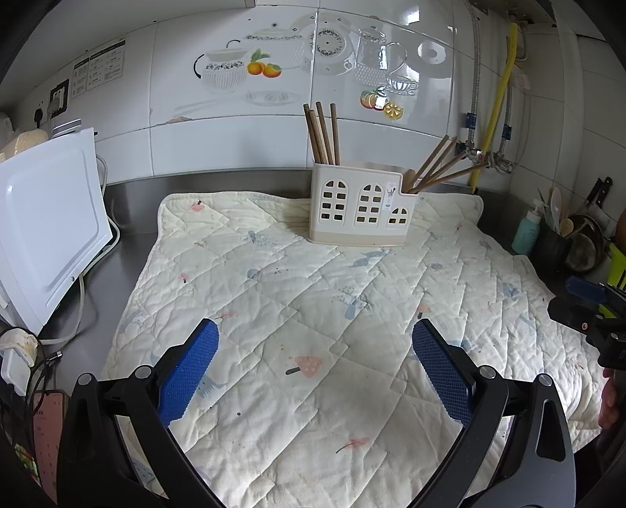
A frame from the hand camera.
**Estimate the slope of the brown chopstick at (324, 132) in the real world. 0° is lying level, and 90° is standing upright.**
64°

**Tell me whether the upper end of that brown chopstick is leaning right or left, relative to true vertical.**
left

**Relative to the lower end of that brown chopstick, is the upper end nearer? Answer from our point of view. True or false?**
true

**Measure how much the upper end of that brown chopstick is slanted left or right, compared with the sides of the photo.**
12° left

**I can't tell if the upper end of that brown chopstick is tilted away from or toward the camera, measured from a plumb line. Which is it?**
toward

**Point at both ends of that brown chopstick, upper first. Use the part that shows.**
(318, 101) and (331, 164)

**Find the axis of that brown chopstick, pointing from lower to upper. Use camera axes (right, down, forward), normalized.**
[-0.20, -0.59, -0.78]

